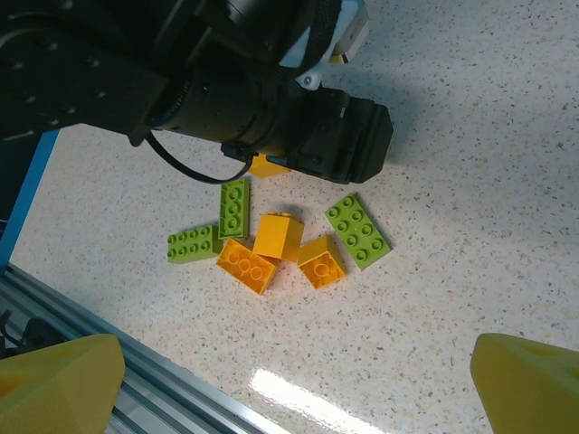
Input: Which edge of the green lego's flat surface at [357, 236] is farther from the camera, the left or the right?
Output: left
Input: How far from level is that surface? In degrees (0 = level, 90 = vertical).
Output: 1°
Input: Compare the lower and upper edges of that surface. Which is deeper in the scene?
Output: upper
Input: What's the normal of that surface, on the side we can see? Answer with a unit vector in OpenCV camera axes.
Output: (-0.44, -0.25, -0.86)
